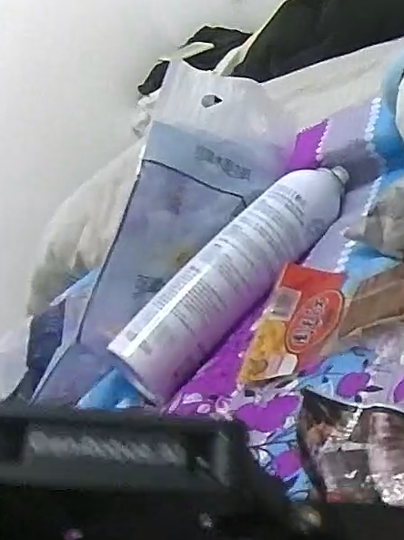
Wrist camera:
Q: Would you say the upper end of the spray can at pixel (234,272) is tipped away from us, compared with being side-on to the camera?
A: yes
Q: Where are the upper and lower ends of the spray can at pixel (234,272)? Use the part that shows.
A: (343,166) and (134,386)
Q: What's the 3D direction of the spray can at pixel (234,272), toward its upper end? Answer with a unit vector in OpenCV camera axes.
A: [0.67, -0.66, 0.34]
